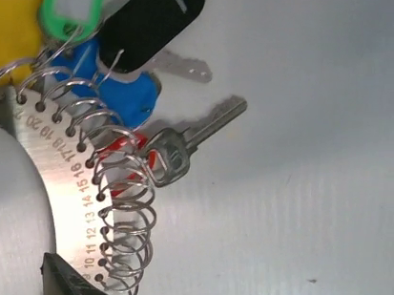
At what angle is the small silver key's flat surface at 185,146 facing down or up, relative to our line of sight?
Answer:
down by 14 degrees
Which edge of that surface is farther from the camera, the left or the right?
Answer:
the right edge
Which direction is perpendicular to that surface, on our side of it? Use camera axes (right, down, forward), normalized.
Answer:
(0.59, 0.20, -0.78)
